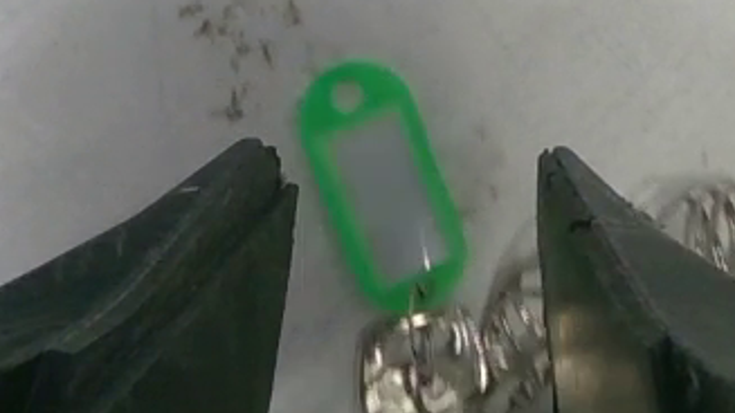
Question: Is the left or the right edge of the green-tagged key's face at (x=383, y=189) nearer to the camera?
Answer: left

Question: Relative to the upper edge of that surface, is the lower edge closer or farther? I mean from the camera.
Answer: farther

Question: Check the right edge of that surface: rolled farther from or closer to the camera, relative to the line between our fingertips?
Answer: farther

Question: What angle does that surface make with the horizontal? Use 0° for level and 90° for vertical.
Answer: 0°

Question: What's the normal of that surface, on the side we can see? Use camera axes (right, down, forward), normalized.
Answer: [0.26, 0.16, -0.95]

